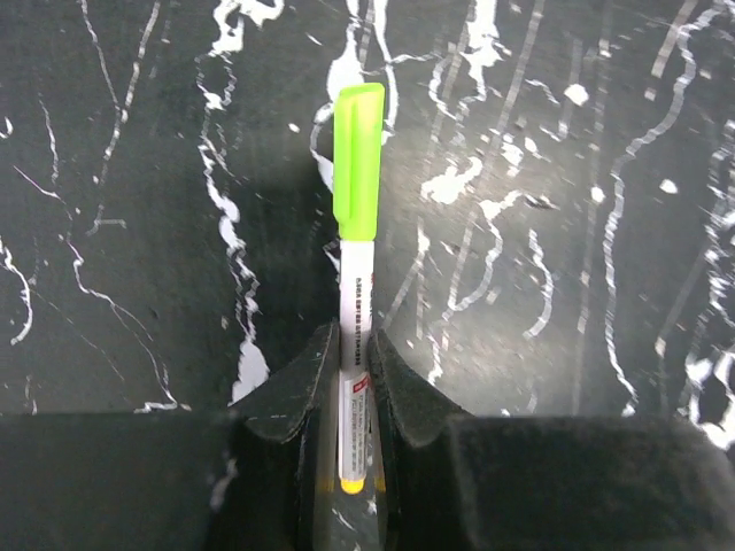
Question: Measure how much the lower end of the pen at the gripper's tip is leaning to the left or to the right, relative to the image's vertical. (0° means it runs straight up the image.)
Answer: 1° to the left

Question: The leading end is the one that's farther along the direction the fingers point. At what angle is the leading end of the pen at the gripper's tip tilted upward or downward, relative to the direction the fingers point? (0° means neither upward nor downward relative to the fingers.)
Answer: 66° upward

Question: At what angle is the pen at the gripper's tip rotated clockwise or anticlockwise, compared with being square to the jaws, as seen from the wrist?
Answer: 1° clockwise

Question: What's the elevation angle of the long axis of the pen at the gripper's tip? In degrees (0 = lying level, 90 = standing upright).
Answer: 17°

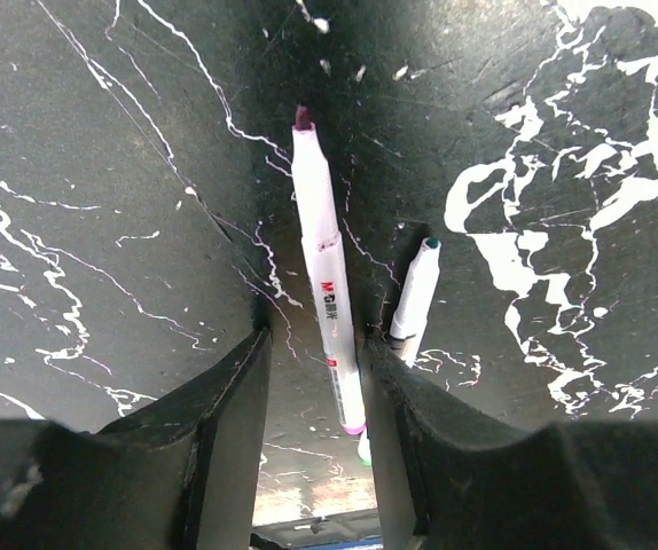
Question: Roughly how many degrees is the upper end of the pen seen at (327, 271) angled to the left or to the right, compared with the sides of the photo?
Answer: 9° to the left

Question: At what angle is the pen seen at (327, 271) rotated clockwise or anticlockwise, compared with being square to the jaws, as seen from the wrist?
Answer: 7° anticlockwise

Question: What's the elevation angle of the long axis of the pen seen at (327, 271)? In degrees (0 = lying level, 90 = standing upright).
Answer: 4°

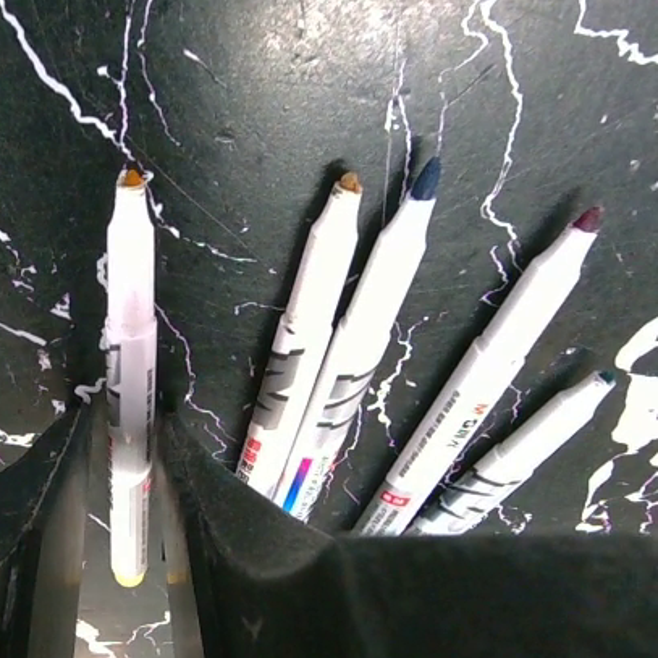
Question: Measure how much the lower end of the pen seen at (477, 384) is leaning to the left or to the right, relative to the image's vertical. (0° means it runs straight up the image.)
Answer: 34° to the left

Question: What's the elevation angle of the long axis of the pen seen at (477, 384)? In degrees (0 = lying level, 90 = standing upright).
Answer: 2°

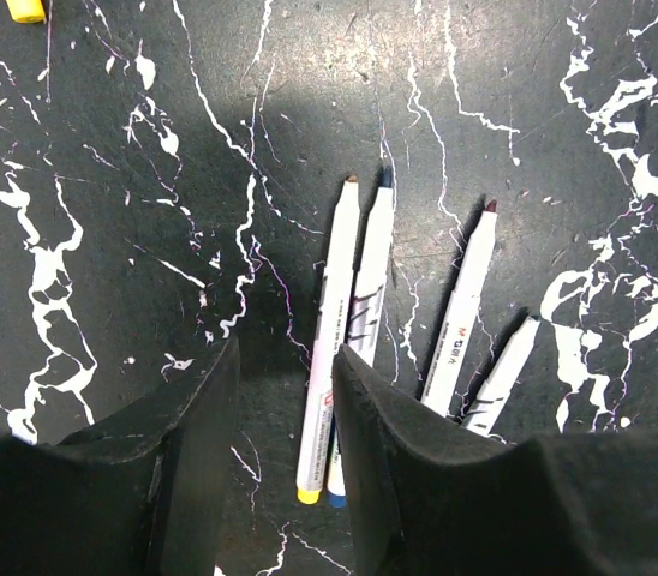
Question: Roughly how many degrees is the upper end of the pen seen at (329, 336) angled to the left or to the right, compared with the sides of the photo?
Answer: 8° to the right

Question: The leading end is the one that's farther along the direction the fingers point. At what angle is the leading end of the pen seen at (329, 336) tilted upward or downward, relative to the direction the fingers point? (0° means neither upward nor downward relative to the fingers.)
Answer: 59° upward

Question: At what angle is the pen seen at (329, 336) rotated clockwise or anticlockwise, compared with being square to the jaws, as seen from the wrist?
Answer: 7° clockwise

